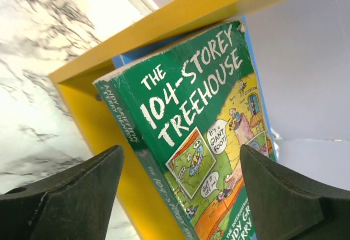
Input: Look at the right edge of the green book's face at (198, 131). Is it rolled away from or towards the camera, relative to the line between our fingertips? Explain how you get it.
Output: Normal (right, down, forward): [0.66, 0.02, -0.75]
Line between the fingertips: [1.00, 0.00, -0.07]
Result: Away
